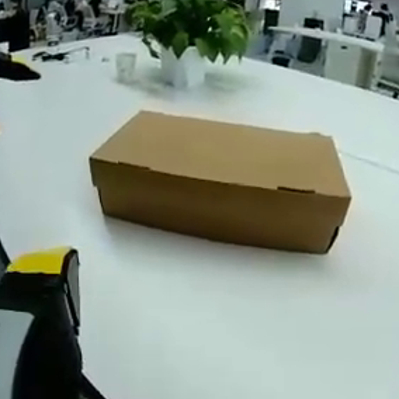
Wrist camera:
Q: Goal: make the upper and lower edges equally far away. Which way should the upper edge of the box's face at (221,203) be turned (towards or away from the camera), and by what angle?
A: turn it away from the camera by 40°
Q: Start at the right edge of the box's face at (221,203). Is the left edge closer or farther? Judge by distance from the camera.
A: farther
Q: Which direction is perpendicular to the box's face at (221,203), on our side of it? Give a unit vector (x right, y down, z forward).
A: x=-0.24, y=0.63, z=-0.74
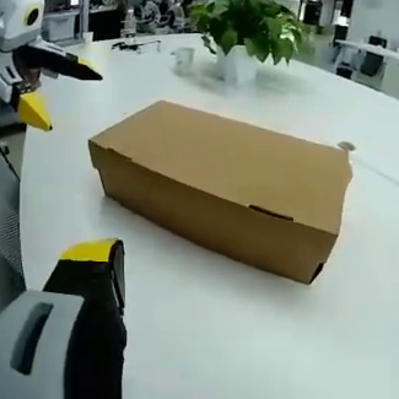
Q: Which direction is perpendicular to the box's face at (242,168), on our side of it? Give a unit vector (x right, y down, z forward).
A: x=-0.01, y=-0.74, z=-0.68
